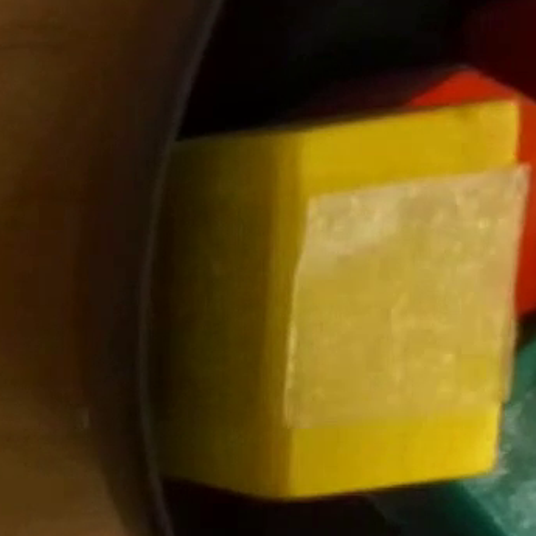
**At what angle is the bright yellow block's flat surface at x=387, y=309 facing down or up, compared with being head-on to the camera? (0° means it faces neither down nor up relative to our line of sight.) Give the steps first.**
Normal (right, down, forward): (0.44, 0.11, -0.89)
Result: down by 10°

